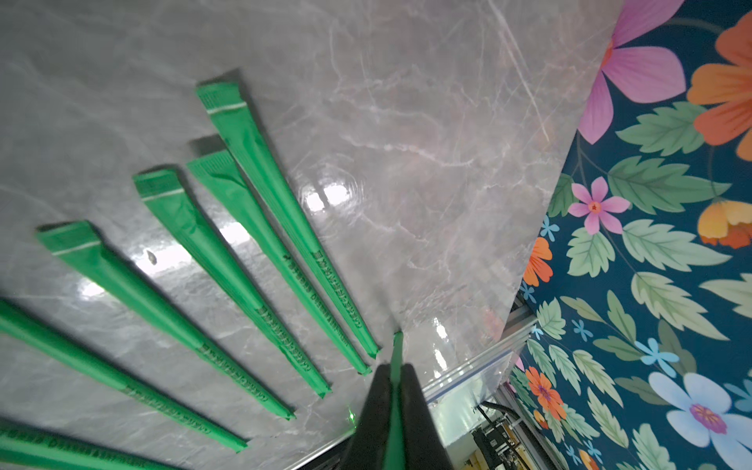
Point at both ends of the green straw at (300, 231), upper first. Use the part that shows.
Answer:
(210, 83) and (376, 356)
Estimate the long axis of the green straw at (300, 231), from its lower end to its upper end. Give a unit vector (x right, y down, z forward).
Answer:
x=-0.23, y=-0.66, z=-0.71
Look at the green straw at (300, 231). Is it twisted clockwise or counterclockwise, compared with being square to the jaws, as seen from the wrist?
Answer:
CCW.
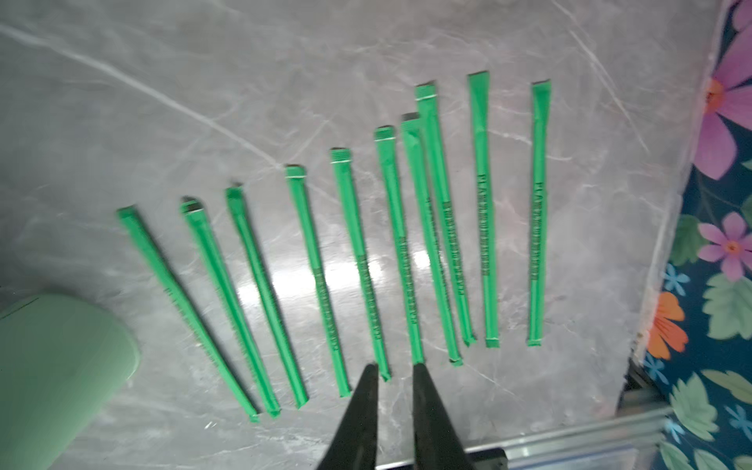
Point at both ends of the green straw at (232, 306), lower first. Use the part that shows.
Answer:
(277, 415) and (188, 198)
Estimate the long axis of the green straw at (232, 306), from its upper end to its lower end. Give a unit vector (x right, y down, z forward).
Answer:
x=0.14, y=0.90, z=0.41
